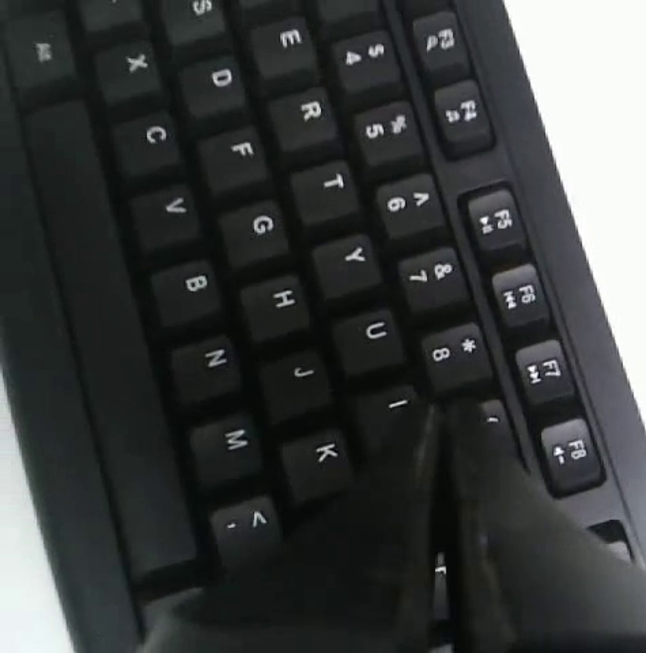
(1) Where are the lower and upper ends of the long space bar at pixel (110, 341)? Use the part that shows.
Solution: (165, 571) and (52, 103)
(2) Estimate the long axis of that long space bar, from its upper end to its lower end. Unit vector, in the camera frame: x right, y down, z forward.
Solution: (0.27, 0.96, -0.12)
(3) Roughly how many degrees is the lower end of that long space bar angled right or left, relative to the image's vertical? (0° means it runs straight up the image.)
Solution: 14 degrees right
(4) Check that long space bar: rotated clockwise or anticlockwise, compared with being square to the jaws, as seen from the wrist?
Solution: anticlockwise
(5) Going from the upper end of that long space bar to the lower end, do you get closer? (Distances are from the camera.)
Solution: yes
